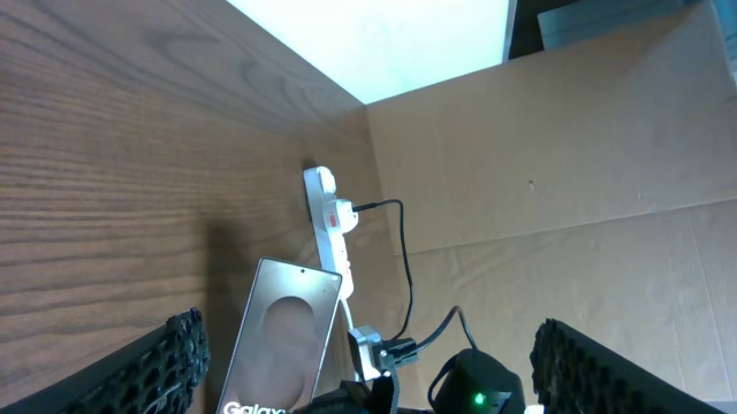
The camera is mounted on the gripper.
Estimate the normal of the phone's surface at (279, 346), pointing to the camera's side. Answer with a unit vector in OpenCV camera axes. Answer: [0.34, -0.01, -0.94]
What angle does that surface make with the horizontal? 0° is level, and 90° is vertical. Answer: 53 degrees
